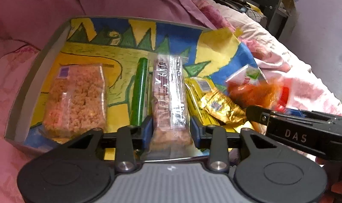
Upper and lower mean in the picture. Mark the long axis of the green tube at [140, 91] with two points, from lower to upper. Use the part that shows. [137, 125] and [143, 57]
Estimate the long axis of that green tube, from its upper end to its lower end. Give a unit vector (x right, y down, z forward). (0.05, 0.83, -0.56)
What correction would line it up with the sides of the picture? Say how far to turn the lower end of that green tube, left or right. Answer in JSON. {"turn": "right", "degrees": 5}
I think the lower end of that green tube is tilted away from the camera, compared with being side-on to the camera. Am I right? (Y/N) N
